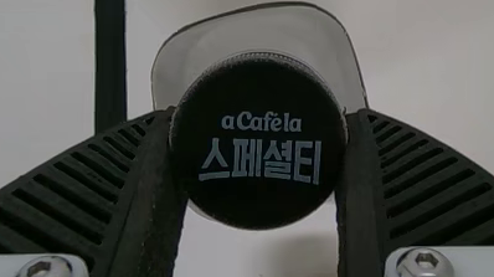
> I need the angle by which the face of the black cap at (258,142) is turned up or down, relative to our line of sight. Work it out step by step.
Normal (right, down, forward): (-0.10, 0.20, -0.97)
Result: Down by 12°
